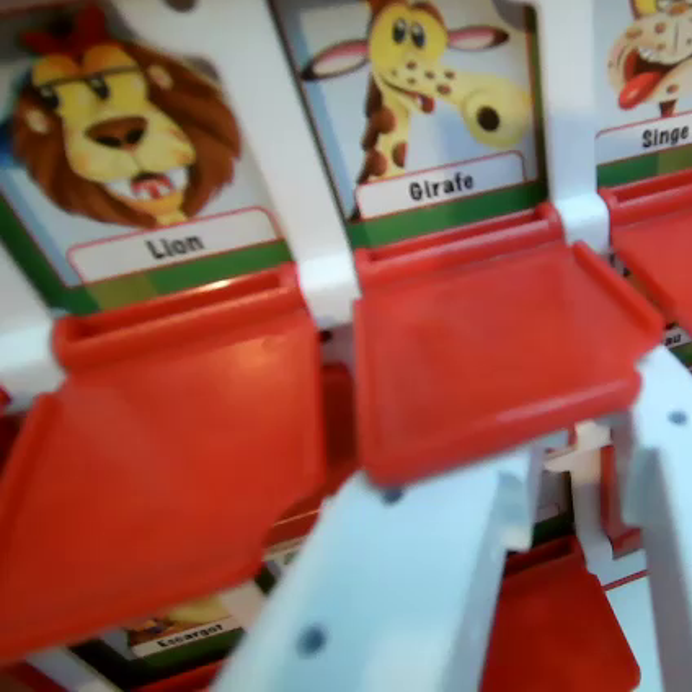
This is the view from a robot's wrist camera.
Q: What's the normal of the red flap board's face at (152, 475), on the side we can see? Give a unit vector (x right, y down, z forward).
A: [-0.28, -0.73, -0.62]
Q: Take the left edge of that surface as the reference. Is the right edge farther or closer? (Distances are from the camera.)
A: closer
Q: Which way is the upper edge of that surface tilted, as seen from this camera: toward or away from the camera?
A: away from the camera
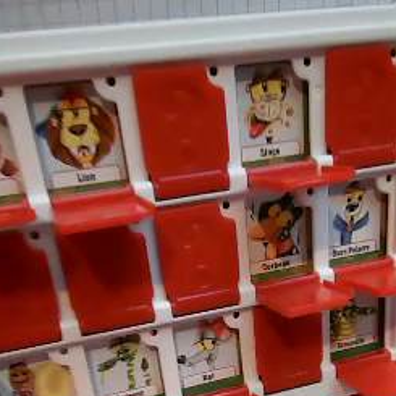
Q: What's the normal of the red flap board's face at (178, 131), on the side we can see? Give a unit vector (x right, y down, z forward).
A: [0.29, 0.11, -0.95]
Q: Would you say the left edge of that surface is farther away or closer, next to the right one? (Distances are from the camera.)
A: closer
